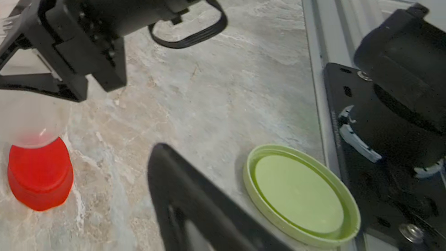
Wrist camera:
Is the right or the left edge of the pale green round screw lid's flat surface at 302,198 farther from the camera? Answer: The right edge
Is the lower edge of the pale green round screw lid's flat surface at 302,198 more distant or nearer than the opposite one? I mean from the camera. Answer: Nearer
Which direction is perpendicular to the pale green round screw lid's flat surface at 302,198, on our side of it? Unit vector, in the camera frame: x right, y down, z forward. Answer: [0.20, -0.59, -0.79]
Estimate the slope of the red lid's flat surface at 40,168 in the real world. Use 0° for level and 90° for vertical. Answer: 4°
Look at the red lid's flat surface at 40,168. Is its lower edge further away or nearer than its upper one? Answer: Nearer
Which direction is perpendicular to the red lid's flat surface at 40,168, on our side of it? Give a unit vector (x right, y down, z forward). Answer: [0.33, -0.51, -0.79]
